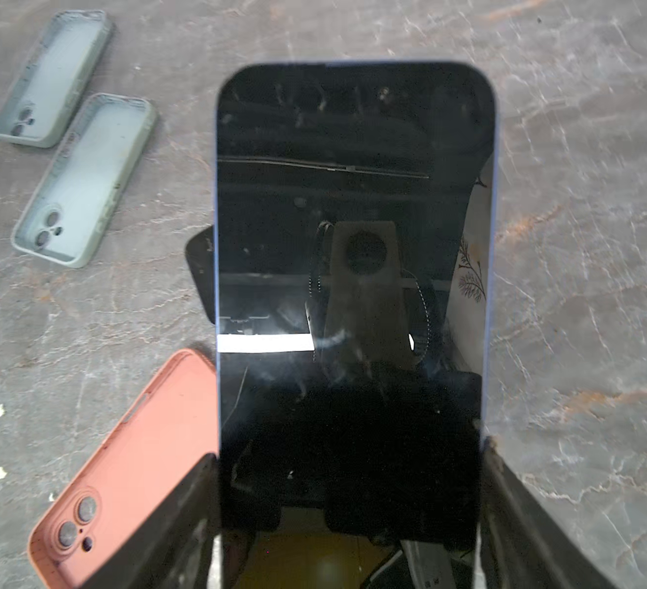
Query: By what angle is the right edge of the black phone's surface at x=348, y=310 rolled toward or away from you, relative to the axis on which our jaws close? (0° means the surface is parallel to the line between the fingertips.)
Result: 4° toward me
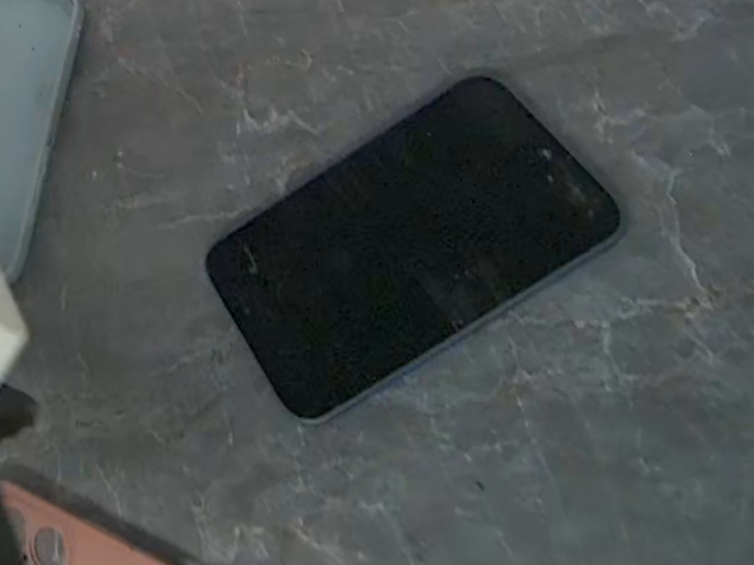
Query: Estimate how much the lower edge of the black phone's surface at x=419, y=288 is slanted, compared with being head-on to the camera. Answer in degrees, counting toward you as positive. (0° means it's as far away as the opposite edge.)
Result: 13
